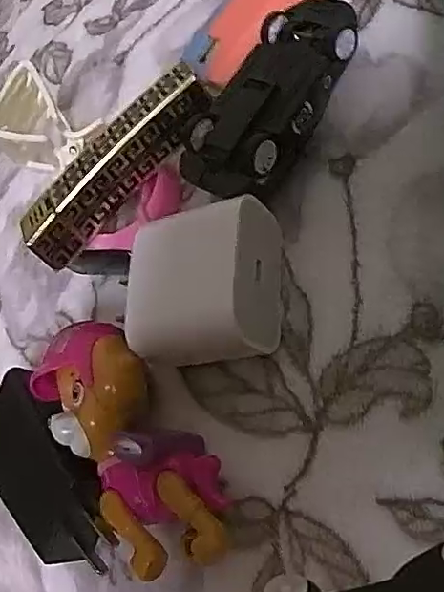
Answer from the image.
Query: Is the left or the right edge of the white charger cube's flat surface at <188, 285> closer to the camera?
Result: right
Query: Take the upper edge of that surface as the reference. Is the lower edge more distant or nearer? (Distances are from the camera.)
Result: nearer
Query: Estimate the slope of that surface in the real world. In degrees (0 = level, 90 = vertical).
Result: 1°
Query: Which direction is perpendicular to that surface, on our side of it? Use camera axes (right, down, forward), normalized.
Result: [-0.56, -0.29, -0.78]
